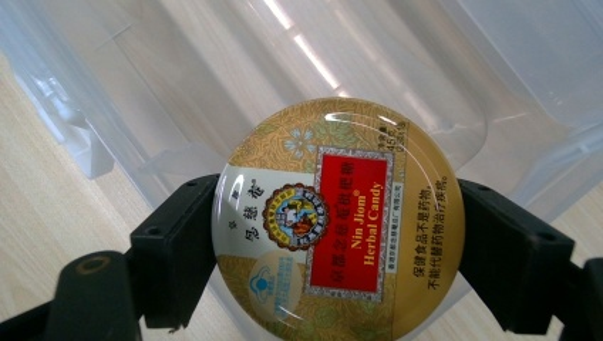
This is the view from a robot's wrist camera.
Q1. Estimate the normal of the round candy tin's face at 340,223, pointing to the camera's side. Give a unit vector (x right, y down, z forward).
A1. (-0.04, -0.04, -1.00)

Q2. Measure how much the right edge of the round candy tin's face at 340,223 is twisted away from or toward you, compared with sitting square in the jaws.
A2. 3° toward me.

